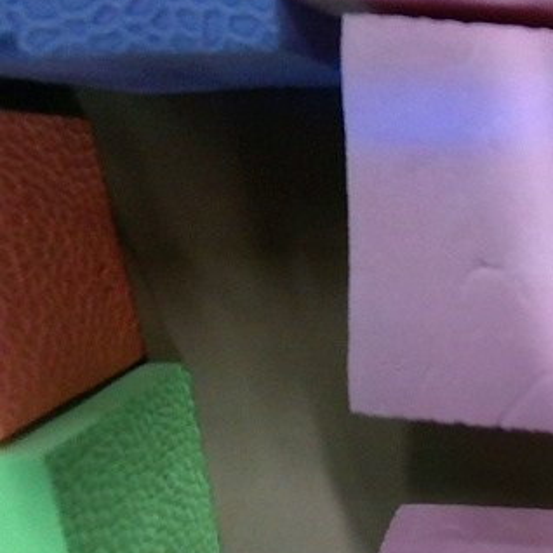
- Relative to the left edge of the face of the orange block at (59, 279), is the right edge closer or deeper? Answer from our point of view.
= deeper
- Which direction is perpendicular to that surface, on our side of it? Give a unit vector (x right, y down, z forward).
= (0.95, -0.06, -0.31)
